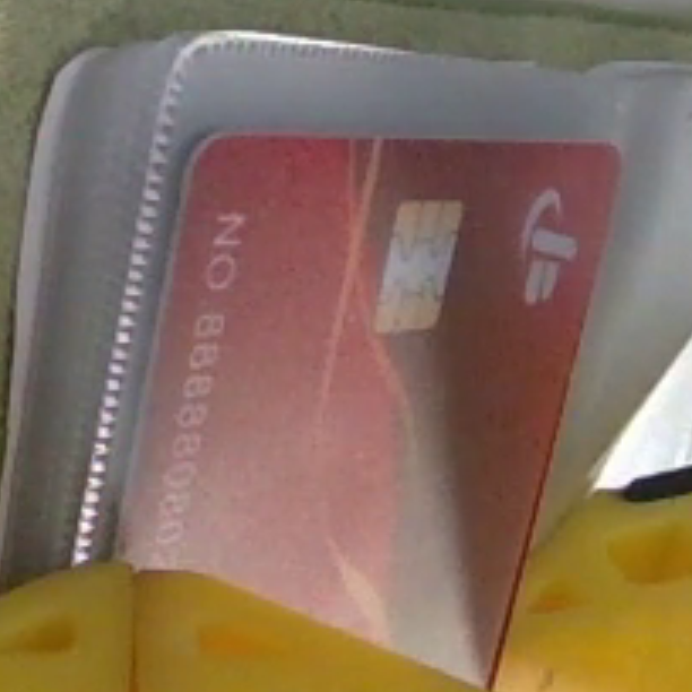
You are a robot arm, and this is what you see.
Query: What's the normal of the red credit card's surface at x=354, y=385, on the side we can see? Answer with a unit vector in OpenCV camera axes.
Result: (0.74, 0.33, -0.58)
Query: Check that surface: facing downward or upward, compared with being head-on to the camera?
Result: Downward.
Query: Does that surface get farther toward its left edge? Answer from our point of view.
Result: No.
